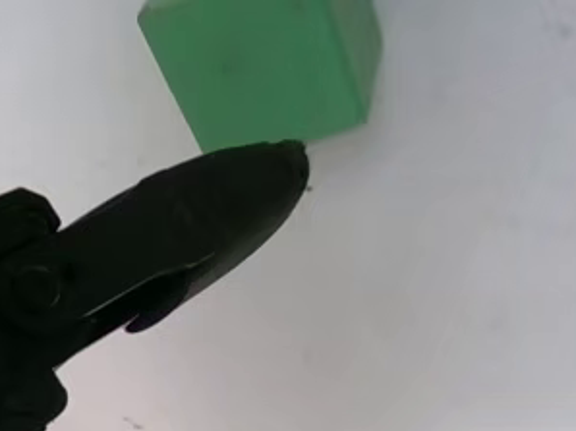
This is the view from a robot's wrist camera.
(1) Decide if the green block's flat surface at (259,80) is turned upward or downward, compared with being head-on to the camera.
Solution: downward
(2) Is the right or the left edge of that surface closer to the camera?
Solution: the right edge
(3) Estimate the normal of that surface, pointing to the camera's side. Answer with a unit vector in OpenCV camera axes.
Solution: [-0.15, 0.60, -0.79]
